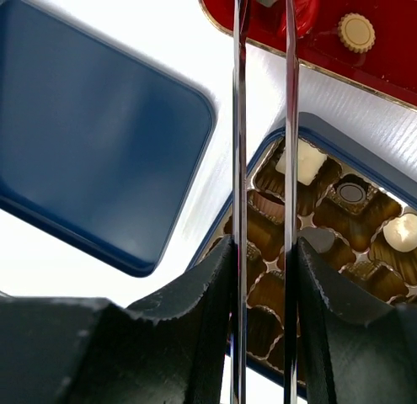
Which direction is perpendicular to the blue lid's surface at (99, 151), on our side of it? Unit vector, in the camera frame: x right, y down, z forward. [-0.34, 0.42, -0.84]
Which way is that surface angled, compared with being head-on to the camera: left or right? left
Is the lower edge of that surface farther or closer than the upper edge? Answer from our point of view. farther
